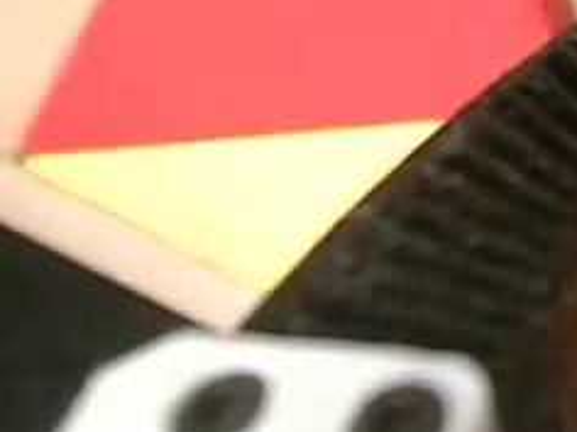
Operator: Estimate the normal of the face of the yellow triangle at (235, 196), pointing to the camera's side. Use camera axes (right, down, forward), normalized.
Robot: [-0.34, 0.68, -0.66]
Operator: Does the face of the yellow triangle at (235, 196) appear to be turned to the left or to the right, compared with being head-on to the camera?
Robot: to the left
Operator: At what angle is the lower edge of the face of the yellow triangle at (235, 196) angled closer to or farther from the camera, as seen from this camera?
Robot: farther from the camera by 45°
